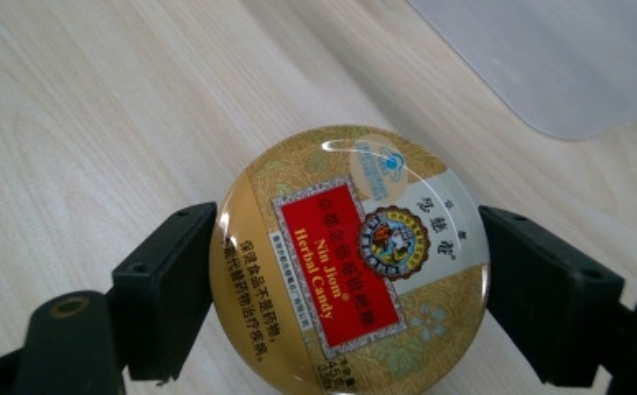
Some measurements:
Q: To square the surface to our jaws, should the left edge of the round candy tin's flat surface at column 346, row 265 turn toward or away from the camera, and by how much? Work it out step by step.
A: Normal (right, down, forward): [0.04, -0.20, -0.98]
Line between the fingertips: [1.00, 0.01, 0.03]
Result: 0 deg
